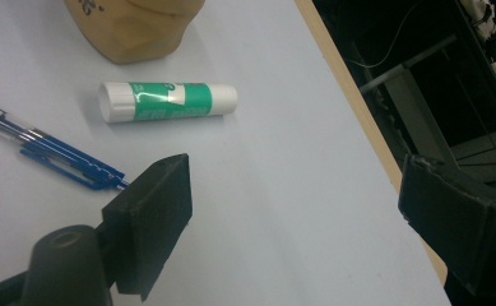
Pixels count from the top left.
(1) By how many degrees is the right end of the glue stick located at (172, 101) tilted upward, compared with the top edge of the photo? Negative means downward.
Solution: 2
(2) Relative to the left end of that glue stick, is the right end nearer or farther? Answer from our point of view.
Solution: farther
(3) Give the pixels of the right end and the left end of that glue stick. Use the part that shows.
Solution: (236, 99) and (99, 103)
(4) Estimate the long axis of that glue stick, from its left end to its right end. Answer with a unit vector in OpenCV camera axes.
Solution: [0.76, -0.16, 0.63]
